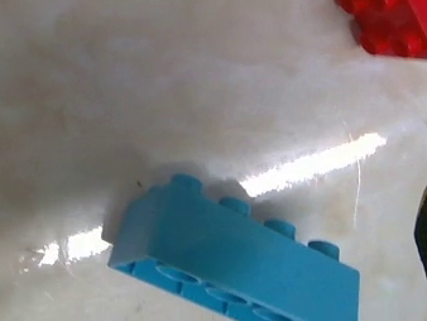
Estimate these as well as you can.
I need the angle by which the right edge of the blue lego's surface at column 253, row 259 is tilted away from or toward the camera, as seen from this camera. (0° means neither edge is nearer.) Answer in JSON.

{"direction": "away", "degrees": 34}

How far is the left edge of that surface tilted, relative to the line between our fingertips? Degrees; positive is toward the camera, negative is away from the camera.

25

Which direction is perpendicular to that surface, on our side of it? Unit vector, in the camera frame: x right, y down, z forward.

x=0.50, y=-0.15, z=-0.85

